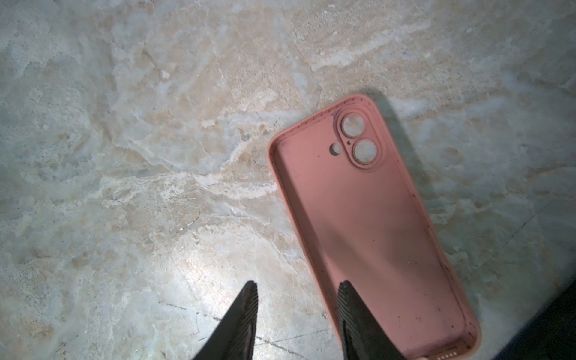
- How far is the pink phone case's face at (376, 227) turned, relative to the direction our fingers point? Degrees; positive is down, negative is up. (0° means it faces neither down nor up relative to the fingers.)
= -30
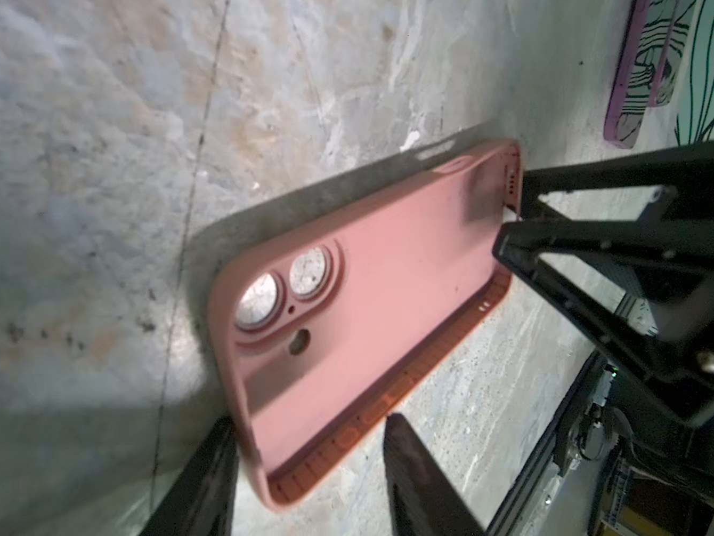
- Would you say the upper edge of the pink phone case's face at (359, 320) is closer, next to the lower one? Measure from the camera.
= Yes
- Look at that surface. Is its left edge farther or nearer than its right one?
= Nearer
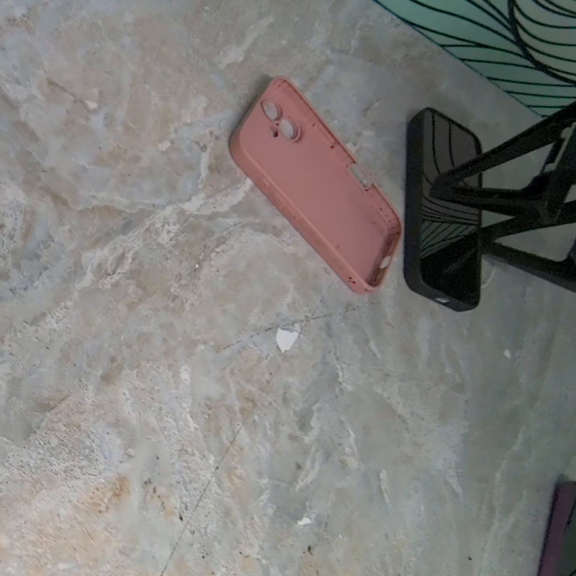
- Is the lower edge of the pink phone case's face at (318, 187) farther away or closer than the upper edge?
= Closer
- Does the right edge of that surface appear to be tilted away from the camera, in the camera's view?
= Yes
